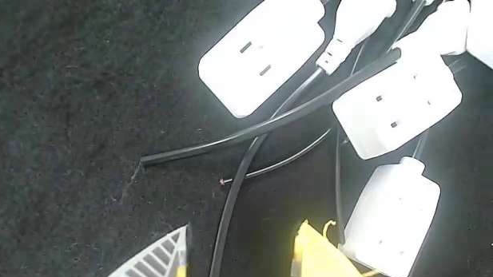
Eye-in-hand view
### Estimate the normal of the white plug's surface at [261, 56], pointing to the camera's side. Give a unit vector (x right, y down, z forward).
x=0.19, y=-0.02, z=-0.98

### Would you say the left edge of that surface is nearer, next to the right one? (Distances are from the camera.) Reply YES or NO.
YES

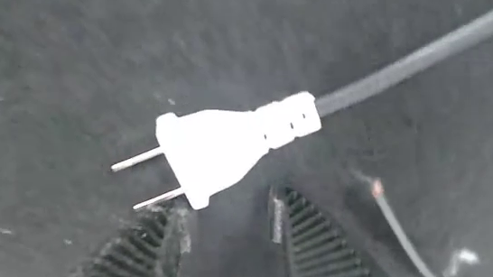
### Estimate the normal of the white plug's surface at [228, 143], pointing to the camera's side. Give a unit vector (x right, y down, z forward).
x=0.16, y=0.38, z=-0.91

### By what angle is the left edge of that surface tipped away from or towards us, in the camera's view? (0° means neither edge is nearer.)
towards by 7°

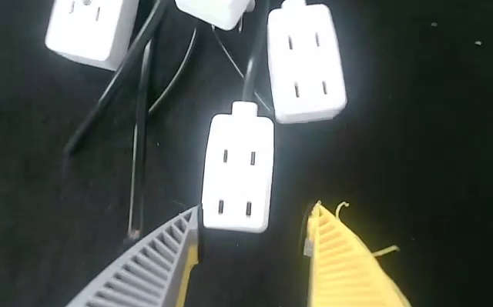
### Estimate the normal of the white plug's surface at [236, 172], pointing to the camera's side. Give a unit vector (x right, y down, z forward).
x=0.00, y=-0.09, z=-1.00

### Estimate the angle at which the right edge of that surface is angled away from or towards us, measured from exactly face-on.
towards by 2°

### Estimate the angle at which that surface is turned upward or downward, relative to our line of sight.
up by 2°

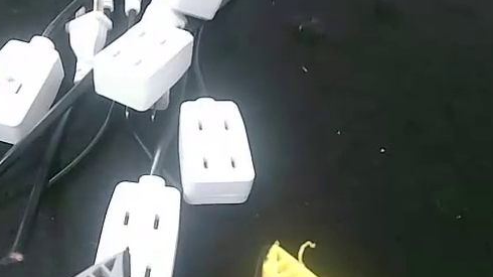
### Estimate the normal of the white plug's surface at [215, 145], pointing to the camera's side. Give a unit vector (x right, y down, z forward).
x=0.15, y=-0.66, z=-0.74

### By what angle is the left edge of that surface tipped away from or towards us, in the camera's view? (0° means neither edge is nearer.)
towards by 8°

